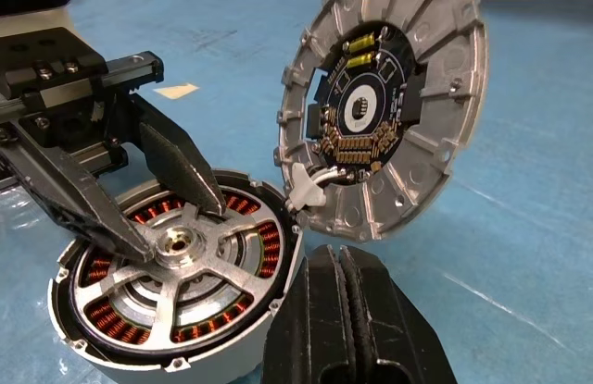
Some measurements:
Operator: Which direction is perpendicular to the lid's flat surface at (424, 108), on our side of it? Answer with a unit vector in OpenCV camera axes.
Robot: x=-0.85, y=-0.05, z=-0.53
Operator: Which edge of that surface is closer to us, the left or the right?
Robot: The right edge.
